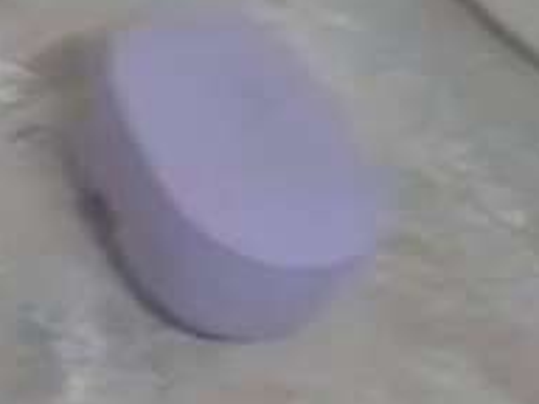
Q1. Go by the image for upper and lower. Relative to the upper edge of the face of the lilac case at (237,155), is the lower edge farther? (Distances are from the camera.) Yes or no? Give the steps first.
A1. Normal (right, down, forward): (0.36, -0.64, -0.68)
Result: no

